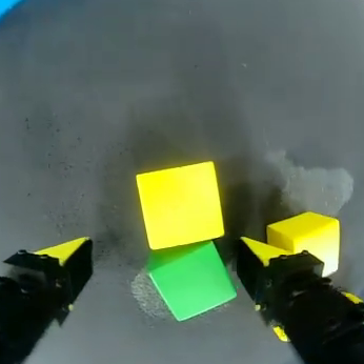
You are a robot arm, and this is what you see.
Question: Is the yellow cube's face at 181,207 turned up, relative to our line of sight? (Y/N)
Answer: N

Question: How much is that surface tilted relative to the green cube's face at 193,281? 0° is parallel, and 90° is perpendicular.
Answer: 4 degrees

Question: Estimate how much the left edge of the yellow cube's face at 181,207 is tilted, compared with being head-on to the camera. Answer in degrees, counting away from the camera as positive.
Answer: -3

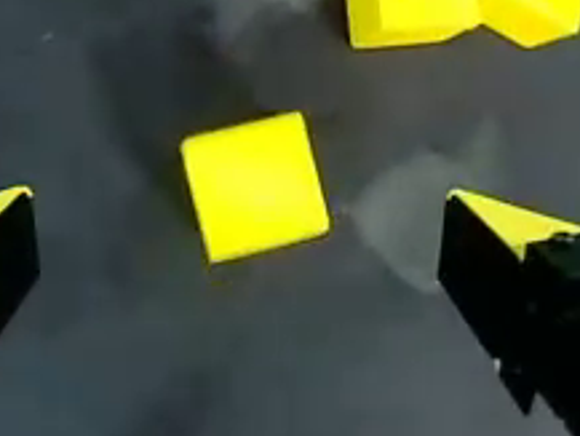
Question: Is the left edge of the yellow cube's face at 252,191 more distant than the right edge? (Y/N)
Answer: N

